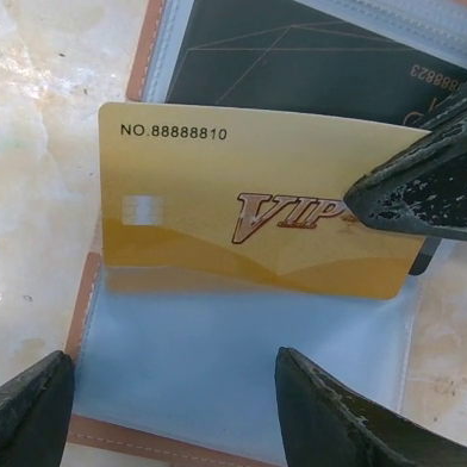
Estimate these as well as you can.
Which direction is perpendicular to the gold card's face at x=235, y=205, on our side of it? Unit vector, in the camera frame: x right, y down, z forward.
x=0.06, y=0.59, z=-0.81
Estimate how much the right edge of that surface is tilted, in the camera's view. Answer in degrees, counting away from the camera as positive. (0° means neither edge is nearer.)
4
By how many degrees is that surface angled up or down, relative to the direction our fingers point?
8 degrees up
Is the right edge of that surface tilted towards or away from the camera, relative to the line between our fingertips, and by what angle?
1 degree towards
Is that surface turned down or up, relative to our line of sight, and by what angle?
33 degrees down
